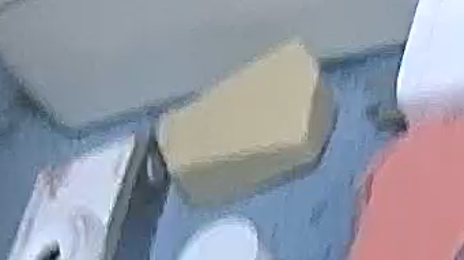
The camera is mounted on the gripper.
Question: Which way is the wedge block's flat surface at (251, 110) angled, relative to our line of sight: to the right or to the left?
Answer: Left.

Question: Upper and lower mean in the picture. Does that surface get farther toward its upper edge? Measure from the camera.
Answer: Yes.

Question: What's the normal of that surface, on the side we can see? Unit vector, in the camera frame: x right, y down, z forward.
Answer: x=-0.40, y=-0.61, z=-0.69

